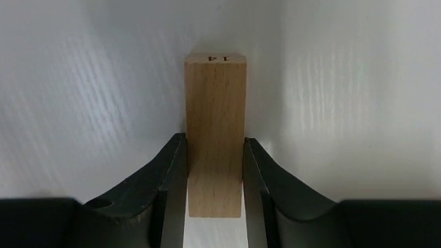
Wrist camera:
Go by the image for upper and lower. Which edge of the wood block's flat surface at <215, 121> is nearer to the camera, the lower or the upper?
upper
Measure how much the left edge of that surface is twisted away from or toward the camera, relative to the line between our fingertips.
2° toward
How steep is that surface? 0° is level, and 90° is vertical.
2°
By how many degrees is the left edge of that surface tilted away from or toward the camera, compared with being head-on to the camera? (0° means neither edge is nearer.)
2° toward
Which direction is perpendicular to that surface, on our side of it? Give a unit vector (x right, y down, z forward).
x=0.04, y=0.42, z=-0.91
